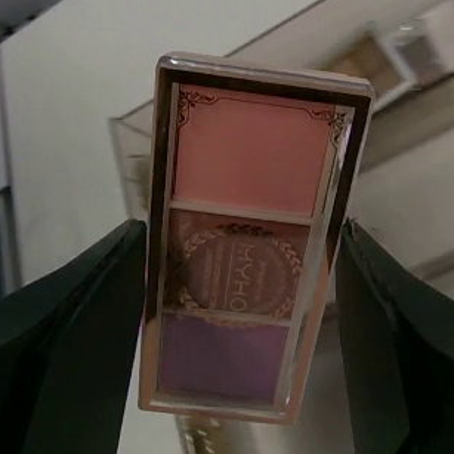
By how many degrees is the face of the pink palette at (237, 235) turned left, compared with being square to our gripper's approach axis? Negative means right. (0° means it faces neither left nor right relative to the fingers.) 0
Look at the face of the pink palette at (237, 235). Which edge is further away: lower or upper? lower
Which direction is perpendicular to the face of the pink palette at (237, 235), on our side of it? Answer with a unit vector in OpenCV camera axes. [-0.07, 0.52, -0.85]
